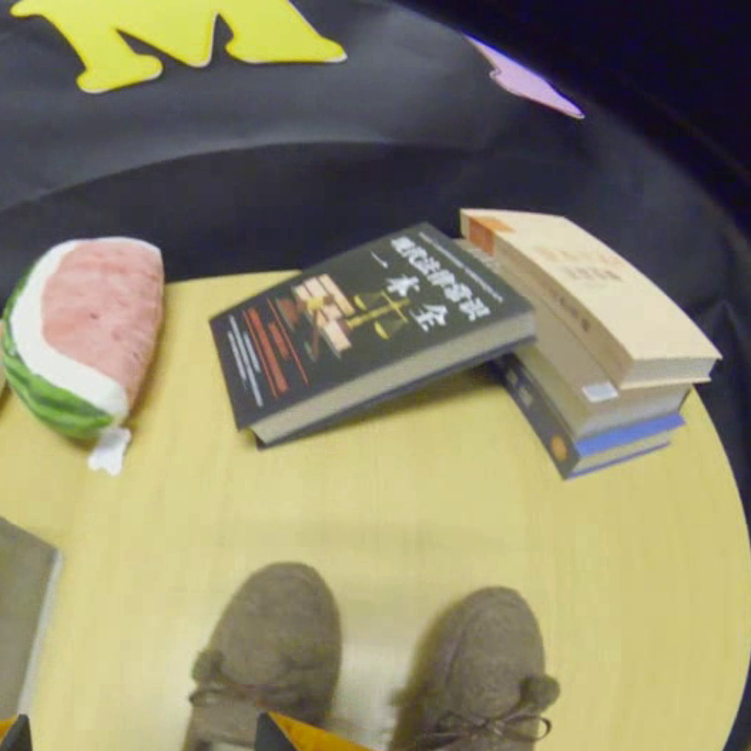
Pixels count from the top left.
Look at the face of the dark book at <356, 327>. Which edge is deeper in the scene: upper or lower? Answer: the upper edge
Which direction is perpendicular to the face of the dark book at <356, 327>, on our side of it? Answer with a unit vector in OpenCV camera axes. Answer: [-0.27, -0.58, -0.77]
